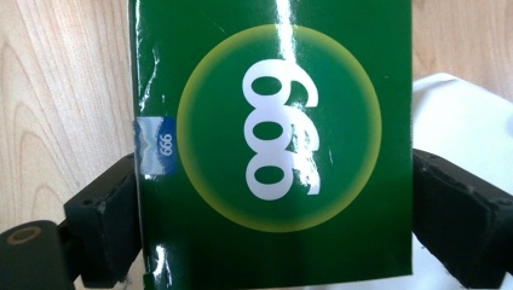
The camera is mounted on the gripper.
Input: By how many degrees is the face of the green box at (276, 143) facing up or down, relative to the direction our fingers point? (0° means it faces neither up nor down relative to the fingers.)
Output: 14 deg up
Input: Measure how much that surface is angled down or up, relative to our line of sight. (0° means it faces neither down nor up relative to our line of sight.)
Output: 3 deg down
